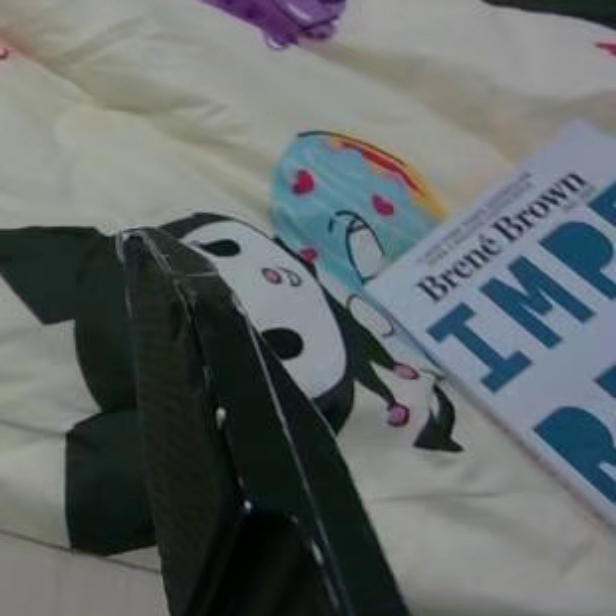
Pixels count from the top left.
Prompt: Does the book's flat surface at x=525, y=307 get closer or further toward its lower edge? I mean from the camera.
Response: closer

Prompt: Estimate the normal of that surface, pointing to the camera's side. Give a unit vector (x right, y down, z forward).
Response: (0.05, -0.31, -0.95)

